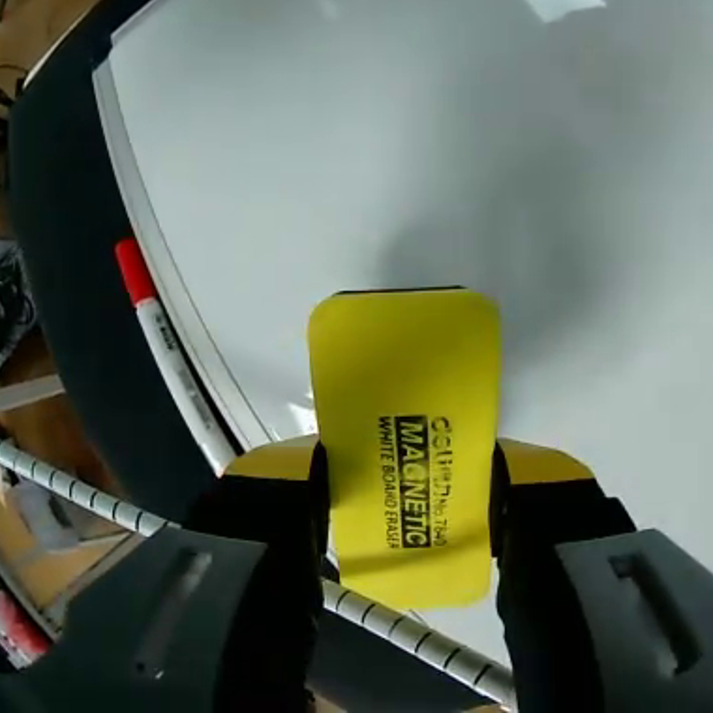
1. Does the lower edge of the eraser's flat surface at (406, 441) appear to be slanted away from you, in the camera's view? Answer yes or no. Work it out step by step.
Normal (right, down, forward): [-0.11, 0.18, -0.98]
Result: Yes
